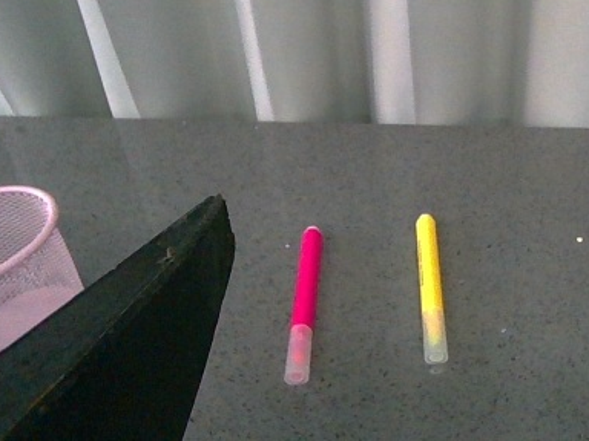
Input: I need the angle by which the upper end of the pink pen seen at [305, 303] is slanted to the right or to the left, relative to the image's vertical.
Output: Right by 6 degrees.
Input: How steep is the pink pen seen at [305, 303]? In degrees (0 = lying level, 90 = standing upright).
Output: 4 degrees.
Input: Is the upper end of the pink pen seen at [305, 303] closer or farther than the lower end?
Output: Farther.
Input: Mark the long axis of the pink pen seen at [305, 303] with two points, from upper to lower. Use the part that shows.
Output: [313, 227] and [295, 385]
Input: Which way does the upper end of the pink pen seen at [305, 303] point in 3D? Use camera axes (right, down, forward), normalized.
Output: [0.09, -0.71, 0.69]
